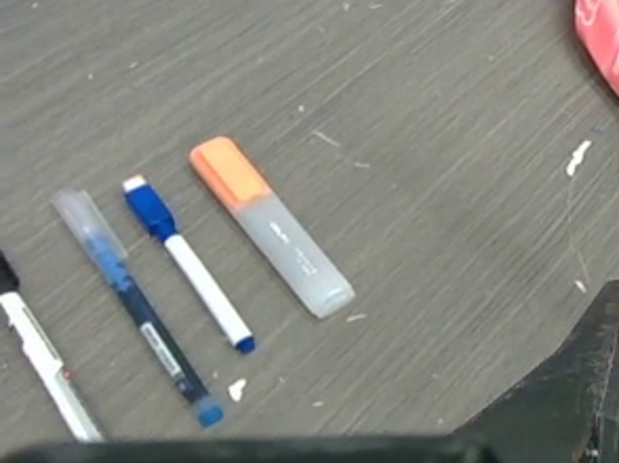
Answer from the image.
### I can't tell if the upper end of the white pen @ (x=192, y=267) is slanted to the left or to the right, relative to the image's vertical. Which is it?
To the left.

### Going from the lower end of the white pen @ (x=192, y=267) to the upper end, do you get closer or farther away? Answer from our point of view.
Farther away.

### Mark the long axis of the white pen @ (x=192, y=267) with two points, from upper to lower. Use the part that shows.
(x=129, y=179) and (x=251, y=350)

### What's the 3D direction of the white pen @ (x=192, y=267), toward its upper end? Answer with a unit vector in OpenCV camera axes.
[-0.53, -0.75, 0.39]

